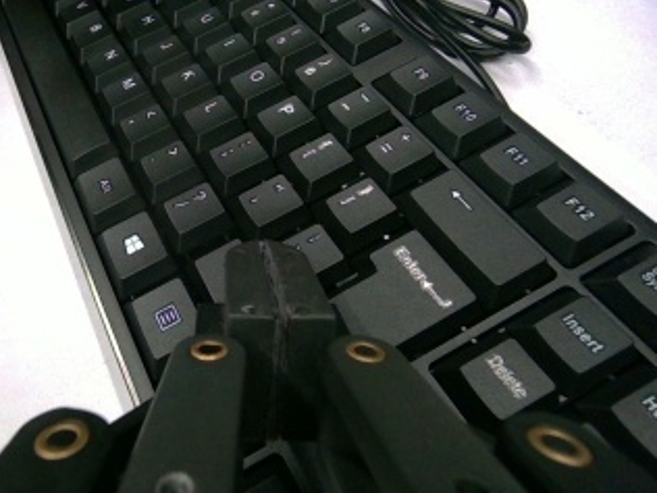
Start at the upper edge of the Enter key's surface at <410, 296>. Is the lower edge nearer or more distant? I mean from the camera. nearer
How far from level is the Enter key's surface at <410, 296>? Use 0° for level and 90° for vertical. 2 degrees
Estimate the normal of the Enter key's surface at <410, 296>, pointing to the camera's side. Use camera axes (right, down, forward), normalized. [0.04, -0.47, -0.88]
